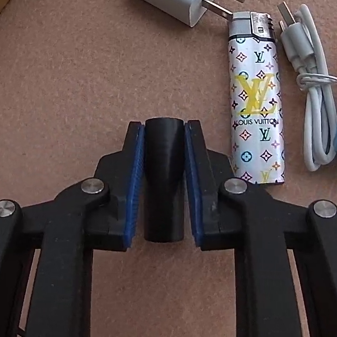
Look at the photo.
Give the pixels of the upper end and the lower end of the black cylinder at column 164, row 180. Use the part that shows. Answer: column 165, row 117 and column 163, row 242
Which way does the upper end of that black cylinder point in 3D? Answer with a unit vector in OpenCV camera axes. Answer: [0.01, -0.99, -0.10]
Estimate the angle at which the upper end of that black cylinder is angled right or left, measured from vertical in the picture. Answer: Right by 1°.
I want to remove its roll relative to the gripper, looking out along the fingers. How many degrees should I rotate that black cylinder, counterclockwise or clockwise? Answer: Turn it counterclockwise by 1°.
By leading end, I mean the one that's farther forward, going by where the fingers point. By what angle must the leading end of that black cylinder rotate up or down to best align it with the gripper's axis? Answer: Turn it down by 59°.
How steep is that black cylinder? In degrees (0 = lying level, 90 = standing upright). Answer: 8°.
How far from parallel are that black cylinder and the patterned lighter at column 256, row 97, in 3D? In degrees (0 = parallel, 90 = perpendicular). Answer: 9°.
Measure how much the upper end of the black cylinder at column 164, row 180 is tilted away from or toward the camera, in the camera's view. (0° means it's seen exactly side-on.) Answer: Toward by 9°.
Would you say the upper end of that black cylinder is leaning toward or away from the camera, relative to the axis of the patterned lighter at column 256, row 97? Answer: Toward.
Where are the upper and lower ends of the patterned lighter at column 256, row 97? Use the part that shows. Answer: column 249, row 10 and column 257, row 184
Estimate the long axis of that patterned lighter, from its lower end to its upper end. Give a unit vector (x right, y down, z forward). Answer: [0.05, -1.00, 0.04]
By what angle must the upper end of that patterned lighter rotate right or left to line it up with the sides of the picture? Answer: Turn it right by 3°.
